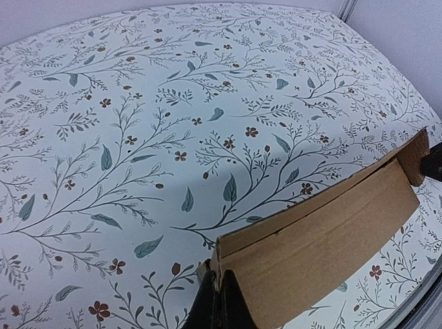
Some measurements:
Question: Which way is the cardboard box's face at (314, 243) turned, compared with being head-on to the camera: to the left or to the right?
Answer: right

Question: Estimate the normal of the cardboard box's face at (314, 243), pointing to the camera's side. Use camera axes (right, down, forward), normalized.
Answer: x=0.21, y=-0.35, z=-0.91

